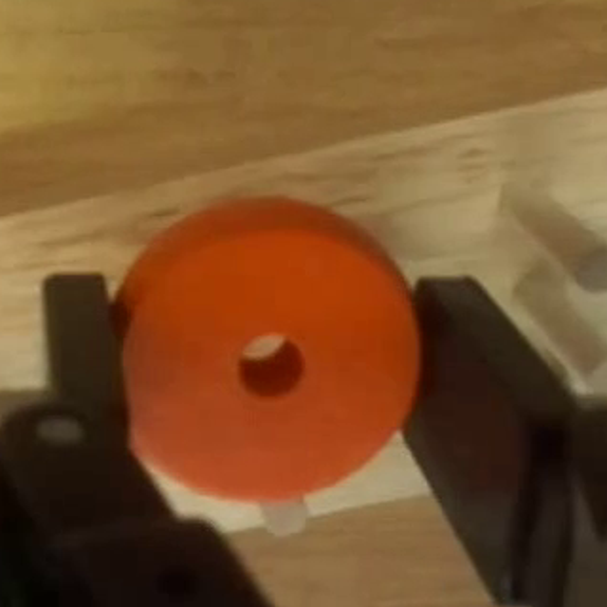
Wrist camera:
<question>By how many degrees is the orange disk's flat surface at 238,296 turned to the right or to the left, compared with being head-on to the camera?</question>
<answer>12° to the right.</answer>
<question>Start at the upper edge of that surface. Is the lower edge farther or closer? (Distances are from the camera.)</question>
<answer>Farther.</answer>
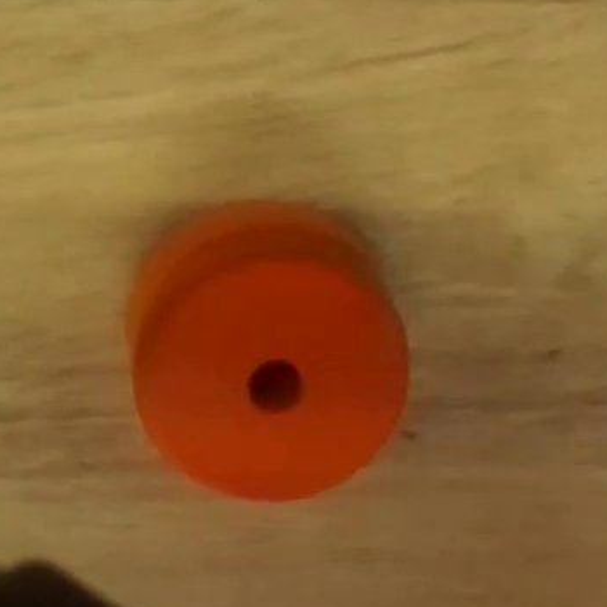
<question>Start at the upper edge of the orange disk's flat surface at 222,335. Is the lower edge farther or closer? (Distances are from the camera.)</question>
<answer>Farther.</answer>
